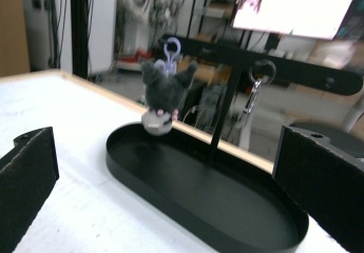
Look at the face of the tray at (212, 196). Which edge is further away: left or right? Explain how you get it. Normal (right, down, forward): [0.19, -0.86, -0.47]
Result: Right
